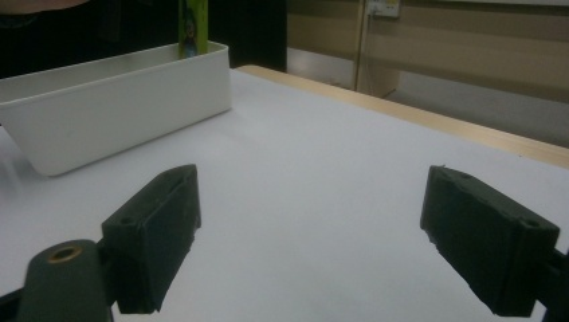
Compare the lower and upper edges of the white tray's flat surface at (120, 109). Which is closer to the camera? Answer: upper
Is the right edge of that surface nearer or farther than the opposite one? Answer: farther
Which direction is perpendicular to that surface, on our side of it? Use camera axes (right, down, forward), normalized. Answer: [0.68, 0.42, -0.61]
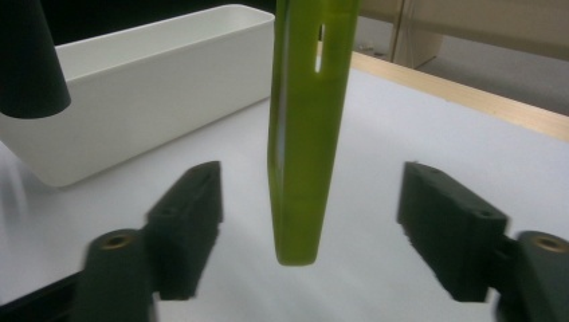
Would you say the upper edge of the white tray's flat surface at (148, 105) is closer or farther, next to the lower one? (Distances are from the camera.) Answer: closer
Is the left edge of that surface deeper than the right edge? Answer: no
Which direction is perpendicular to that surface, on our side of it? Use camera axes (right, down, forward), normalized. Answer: [0.62, 0.51, -0.59]
